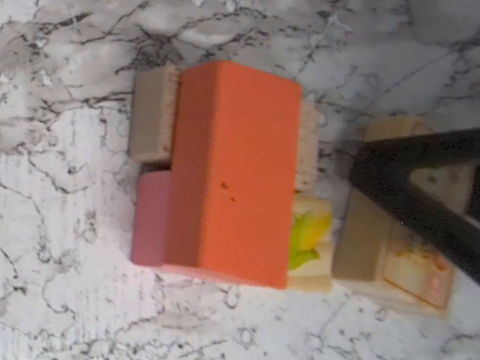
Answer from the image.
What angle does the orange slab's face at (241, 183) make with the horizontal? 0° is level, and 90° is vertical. 0°
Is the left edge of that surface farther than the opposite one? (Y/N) N
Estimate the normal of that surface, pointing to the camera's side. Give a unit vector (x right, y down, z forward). [0.73, -0.08, -0.68]
